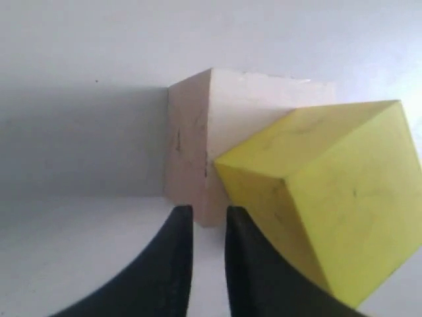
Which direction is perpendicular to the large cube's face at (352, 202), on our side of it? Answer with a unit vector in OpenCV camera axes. x=0.39, y=0.07, z=-0.92
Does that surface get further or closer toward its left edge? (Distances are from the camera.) closer
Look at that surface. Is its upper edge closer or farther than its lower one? closer
